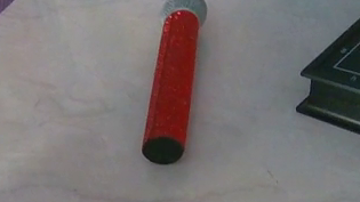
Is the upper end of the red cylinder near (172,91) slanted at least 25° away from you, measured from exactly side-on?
yep
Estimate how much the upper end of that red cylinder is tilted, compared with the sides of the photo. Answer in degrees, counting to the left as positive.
-8
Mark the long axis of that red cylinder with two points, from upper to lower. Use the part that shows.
(183,9) and (162,164)
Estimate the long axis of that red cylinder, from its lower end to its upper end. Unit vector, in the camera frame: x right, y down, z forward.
[0.06, -0.68, 0.74]
